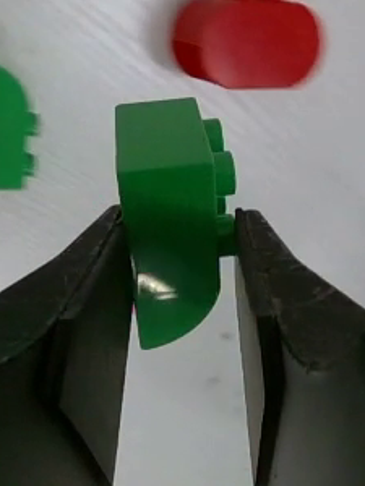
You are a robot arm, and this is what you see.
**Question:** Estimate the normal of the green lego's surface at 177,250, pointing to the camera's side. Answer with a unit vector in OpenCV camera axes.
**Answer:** [0.09, 0.57, -0.82]

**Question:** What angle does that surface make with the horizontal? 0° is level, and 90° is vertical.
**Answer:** 24 degrees

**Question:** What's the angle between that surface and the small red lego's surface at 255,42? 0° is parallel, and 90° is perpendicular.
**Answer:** 23 degrees

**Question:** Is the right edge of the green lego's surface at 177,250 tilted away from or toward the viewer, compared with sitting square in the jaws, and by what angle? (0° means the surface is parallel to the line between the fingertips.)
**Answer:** away from the viewer by 7 degrees

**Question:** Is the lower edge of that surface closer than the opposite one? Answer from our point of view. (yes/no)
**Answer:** no

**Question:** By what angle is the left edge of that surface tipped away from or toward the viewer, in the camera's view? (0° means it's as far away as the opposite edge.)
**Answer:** toward the viewer by 6 degrees

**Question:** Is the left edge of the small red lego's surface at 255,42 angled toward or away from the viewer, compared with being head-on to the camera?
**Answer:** toward the viewer

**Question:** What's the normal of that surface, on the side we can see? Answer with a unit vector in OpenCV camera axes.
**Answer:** [0.43, 0.37, -0.82]

